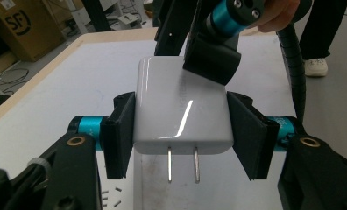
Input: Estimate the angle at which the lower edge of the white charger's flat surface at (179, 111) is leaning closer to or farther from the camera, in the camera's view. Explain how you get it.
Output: Normal (right, down, forward): x=0.04, y=-0.48, z=-0.88
Result: 27° closer
